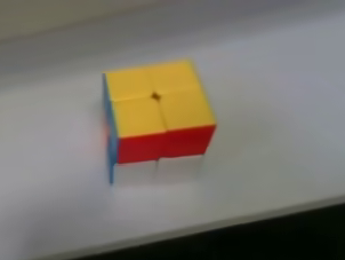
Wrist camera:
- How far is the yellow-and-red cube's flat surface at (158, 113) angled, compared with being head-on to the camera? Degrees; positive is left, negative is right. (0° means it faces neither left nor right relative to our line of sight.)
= -10
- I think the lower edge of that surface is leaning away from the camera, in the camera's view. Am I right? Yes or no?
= No.
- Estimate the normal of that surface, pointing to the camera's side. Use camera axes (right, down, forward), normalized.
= [0.16, -0.66, -0.74]
